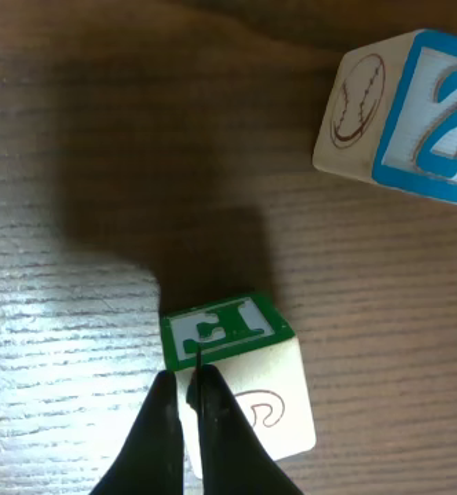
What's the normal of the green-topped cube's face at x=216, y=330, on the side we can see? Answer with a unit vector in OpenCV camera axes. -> (-0.15, -0.92, -0.37)
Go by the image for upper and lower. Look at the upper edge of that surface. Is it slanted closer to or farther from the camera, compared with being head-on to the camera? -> Farther.
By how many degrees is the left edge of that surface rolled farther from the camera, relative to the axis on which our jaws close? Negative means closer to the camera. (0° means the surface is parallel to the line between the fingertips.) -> 11
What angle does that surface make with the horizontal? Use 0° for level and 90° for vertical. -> 86°.
